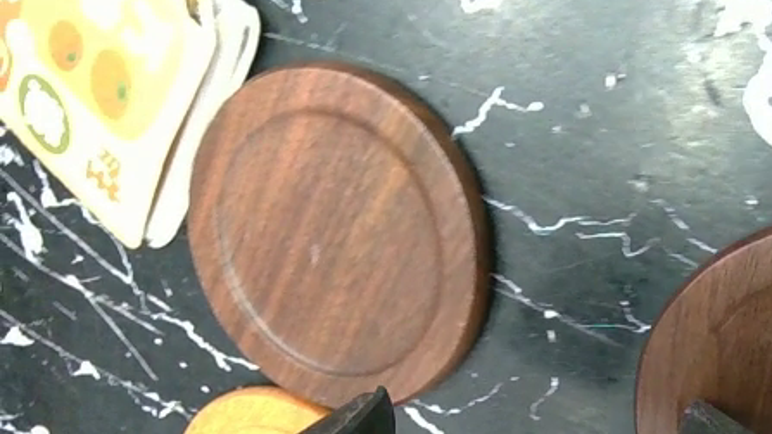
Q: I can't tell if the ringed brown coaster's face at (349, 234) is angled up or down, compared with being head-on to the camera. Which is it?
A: down
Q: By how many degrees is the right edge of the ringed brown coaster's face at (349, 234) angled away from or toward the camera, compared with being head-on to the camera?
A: 37° toward
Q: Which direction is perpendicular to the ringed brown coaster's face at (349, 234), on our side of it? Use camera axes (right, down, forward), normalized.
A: x=-0.55, y=0.15, z=-0.82
